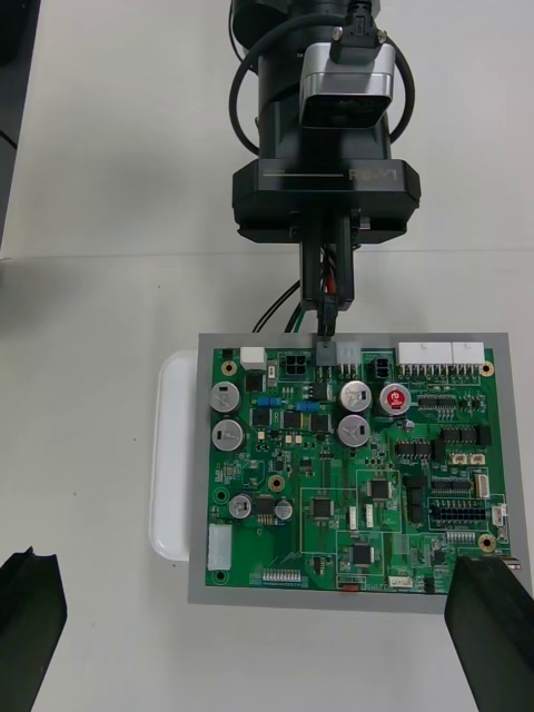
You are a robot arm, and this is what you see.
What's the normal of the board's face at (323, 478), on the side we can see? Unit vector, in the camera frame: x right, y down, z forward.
(-0.07, -0.18, -0.98)

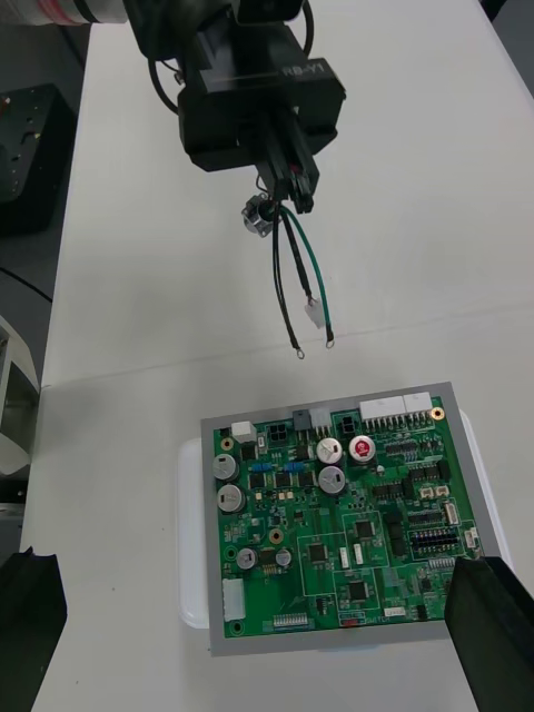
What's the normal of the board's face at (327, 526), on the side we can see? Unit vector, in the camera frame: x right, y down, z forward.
(-0.17, -0.38, -0.91)

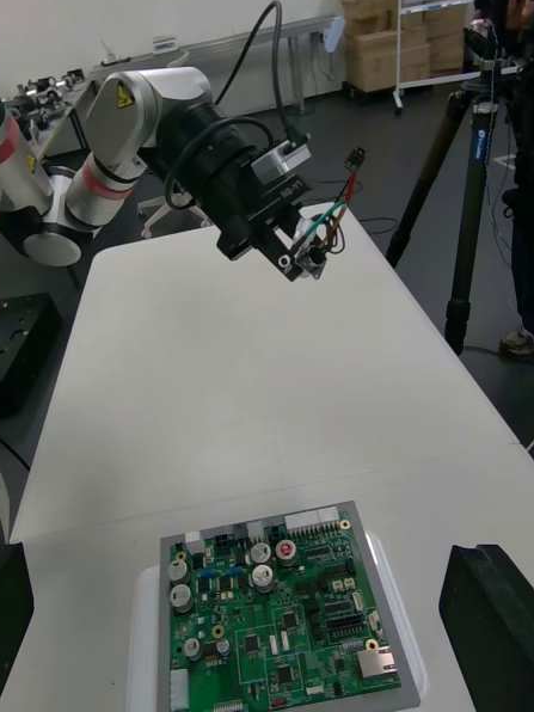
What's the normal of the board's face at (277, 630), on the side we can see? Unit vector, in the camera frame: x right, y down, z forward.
(-0.13, -0.72, -0.68)

